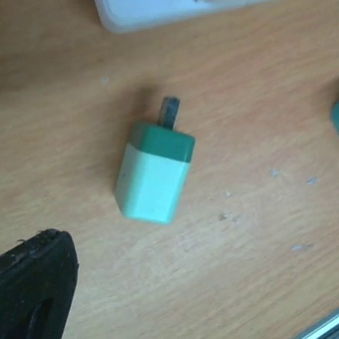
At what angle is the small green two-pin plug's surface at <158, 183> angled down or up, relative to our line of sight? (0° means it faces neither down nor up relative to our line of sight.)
14 degrees down
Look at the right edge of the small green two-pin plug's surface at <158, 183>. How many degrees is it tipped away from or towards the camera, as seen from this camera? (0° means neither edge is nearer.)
11 degrees away from the camera
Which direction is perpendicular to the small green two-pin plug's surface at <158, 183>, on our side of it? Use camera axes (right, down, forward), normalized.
[0.21, 0.21, -0.95]
